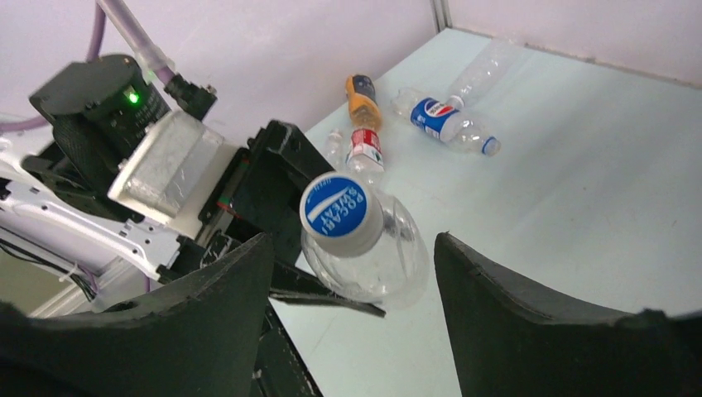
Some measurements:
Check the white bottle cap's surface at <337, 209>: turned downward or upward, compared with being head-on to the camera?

Upward

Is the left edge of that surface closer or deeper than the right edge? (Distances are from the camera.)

Deeper

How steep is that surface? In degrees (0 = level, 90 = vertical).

21°

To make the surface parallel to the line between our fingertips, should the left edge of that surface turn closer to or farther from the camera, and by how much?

Turn it 11° closer to the camera

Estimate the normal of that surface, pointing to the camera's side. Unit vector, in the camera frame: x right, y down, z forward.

x=-0.20, y=-0.33, z=-0.92

